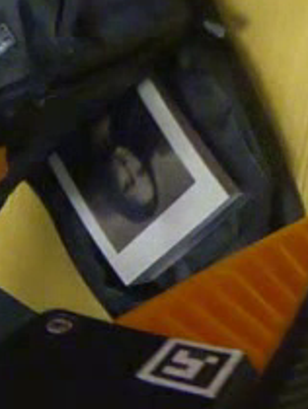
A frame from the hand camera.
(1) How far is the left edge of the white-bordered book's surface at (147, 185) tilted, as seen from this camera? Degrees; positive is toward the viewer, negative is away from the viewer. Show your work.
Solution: Normal (right, down, forward): [-0.69, 0.15, -0.70]
Result: -45
